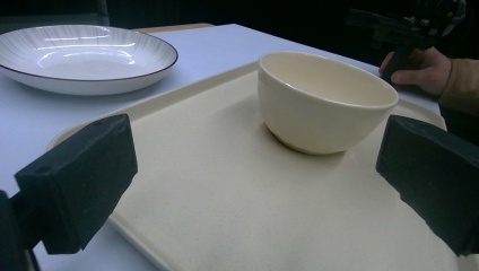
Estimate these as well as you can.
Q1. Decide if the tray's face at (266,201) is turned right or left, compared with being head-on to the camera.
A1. Right.

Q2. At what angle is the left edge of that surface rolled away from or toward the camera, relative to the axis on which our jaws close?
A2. 10 degrees toward the camera.

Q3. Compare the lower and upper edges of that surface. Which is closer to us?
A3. The lower edge.

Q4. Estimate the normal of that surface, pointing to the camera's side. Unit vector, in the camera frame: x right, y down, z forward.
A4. [0.18, -0.82, -0.55]

